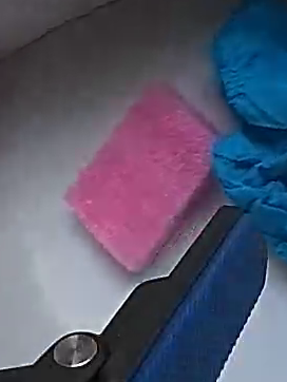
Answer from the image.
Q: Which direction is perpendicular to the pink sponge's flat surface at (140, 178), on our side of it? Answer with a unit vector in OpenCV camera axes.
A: (-0.33, 0.05, -0.94)
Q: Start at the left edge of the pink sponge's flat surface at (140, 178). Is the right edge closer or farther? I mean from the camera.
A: Closer.
